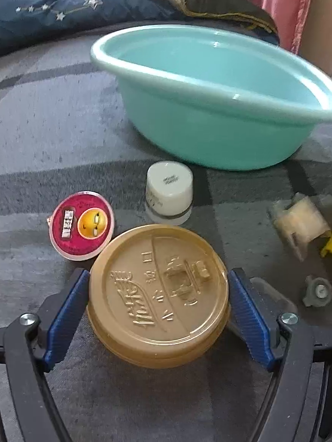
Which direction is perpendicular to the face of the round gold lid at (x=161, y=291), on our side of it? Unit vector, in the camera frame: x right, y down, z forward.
(0.06, -0.56, -0.83)

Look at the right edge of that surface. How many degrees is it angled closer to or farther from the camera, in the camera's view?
3 deg farther

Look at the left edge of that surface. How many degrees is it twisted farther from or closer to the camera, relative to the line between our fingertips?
1 deg closer

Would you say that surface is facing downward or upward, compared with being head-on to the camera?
up

